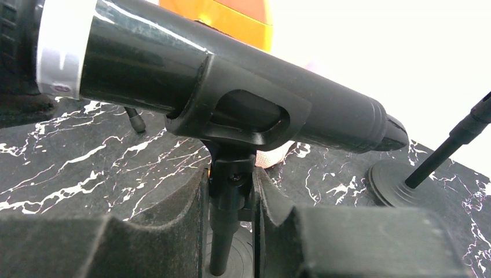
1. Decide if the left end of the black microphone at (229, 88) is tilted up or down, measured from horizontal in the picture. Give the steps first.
Ends: left (10, 24); right (409, 141)
Result: Up
